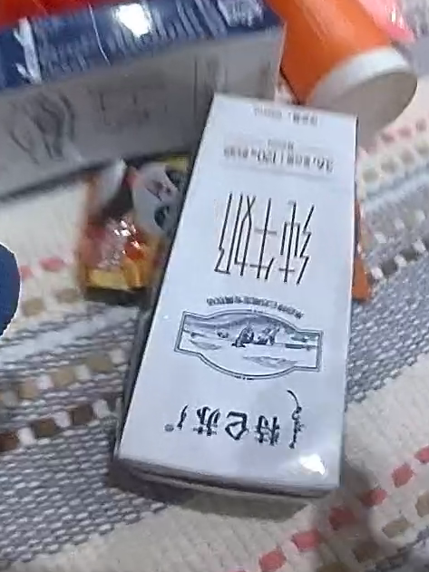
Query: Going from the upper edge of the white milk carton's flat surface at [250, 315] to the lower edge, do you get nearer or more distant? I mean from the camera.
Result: Nearer.
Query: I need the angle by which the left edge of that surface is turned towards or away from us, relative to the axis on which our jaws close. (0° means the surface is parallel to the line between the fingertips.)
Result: 4 degrees towards us.
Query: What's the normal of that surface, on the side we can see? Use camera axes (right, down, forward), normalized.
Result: [0.04, -0.52, -0.86]
